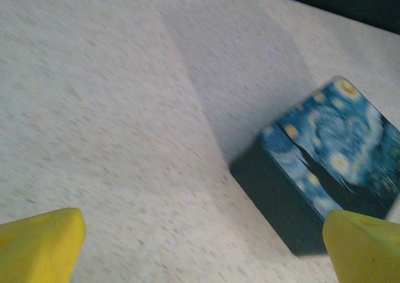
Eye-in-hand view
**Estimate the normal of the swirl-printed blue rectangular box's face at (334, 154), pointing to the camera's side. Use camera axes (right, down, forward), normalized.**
x=0.29, y=-0.42, z=-0.86

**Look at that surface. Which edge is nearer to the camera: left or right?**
The left edge.

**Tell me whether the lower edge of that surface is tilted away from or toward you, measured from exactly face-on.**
Toward me.

